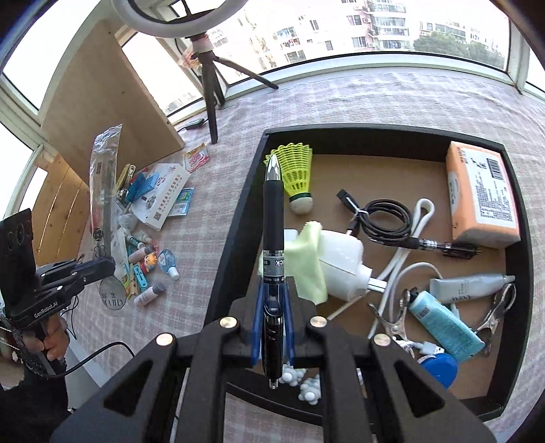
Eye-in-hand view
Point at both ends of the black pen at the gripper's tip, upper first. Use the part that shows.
x=273, y=154 and x=272, y=388

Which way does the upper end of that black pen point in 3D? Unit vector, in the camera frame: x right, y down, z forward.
(0.00, -1.00, 0.08)

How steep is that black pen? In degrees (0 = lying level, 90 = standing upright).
20 deg

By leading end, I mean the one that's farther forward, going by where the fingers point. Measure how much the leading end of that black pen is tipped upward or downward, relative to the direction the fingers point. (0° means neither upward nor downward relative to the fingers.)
up by 72 deg

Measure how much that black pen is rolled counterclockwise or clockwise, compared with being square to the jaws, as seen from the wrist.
0 deg

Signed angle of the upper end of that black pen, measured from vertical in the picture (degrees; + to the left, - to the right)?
0

